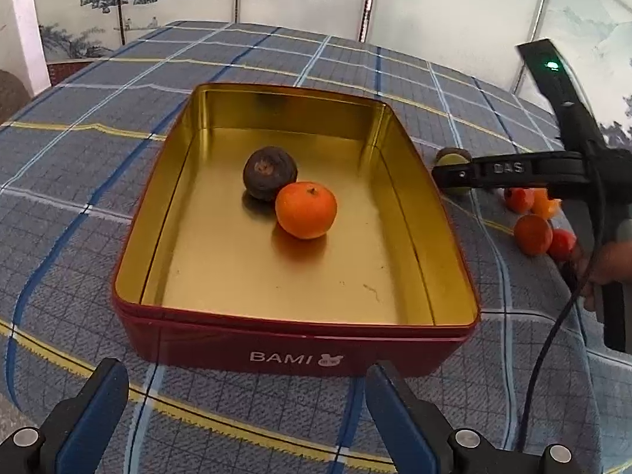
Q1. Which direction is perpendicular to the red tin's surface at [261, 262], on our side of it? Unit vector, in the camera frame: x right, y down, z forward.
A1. [0.18, -0.68, -0.71]

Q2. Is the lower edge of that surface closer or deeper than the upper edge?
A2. closer

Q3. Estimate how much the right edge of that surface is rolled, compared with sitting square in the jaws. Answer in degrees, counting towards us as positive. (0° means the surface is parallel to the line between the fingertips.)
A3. -1

